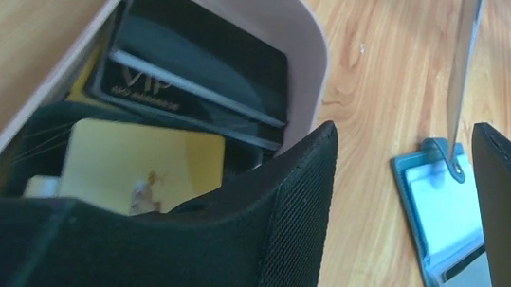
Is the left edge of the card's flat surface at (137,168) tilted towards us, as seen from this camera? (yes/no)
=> Yes
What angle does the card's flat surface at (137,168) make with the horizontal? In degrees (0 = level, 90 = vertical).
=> 4 degrees
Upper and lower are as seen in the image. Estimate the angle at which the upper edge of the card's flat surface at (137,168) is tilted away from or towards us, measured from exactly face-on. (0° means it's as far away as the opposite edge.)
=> 9 degrees away from us
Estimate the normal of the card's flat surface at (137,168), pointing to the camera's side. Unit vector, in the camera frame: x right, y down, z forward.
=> (0.50, -0.19, -0.85)
